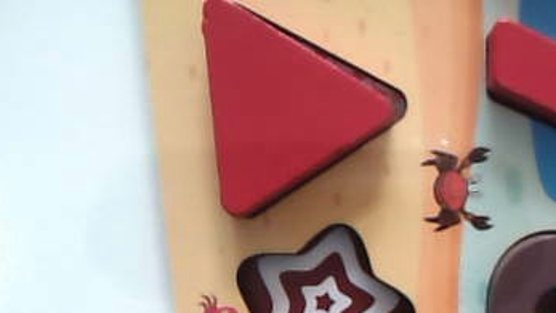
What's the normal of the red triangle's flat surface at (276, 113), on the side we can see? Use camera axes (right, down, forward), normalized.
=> [-0.11, -0.03, -0.99]
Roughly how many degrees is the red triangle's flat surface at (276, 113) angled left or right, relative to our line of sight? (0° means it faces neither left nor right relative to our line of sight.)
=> left by 6 degrees
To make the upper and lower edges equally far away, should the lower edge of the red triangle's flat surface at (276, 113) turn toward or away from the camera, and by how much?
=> turn it away from the camera by 5 degrees
